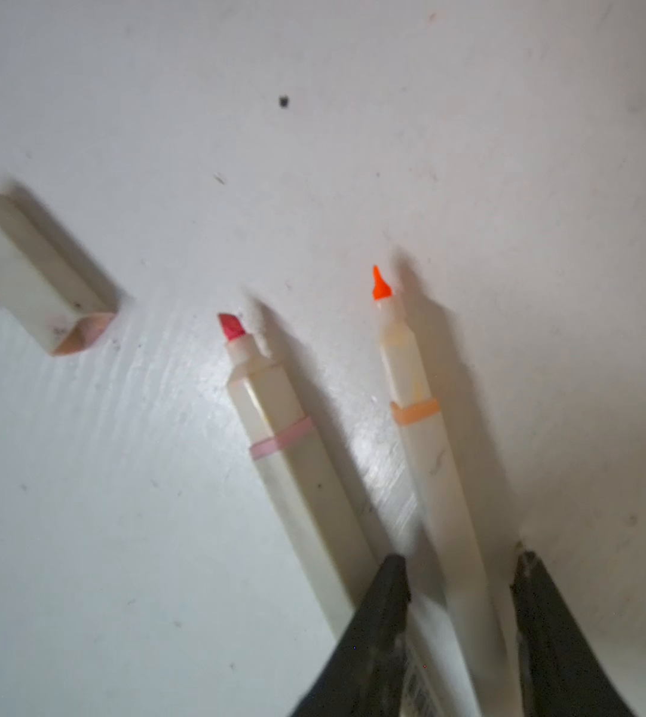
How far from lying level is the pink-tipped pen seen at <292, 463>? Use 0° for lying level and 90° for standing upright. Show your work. Ends: upper <226, 312>; lower <362, 619>
Axis, lower to upper (right, down, forward): (-0.39, -0.92, -0.04)
Up: (-0.38, 0.17, -0.91)
Result: 1°
